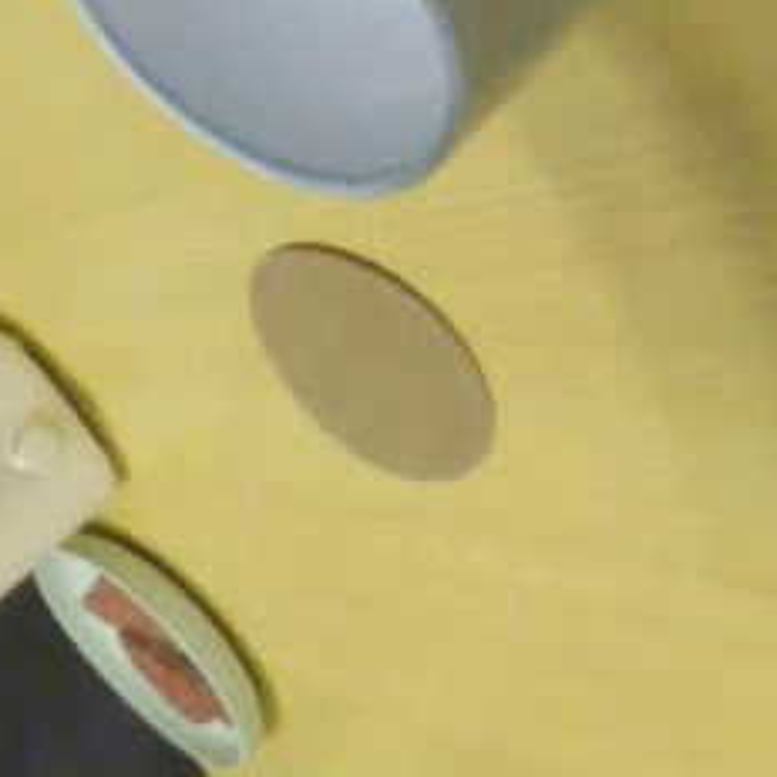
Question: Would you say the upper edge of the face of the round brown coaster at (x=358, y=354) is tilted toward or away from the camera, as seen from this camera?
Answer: toward the camera

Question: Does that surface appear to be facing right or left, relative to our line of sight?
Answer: left

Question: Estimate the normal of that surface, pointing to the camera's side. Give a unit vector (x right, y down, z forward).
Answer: x=-0.54, y=0.58, z=-0.61

